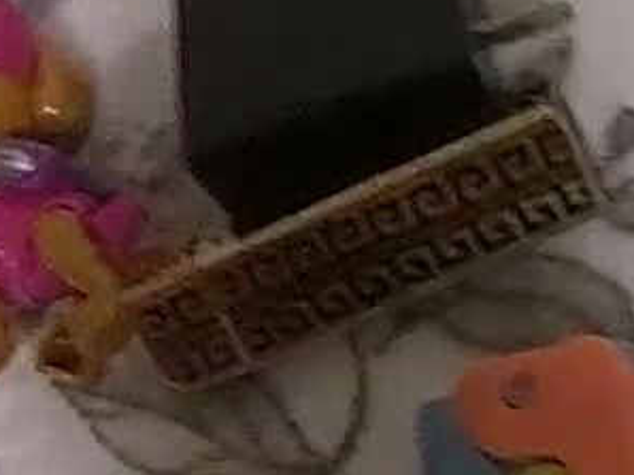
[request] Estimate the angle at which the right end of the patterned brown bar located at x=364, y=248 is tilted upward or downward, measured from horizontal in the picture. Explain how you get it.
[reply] Ends: right x=587, y=148; left x=147, y=353
Result: Up by 25°
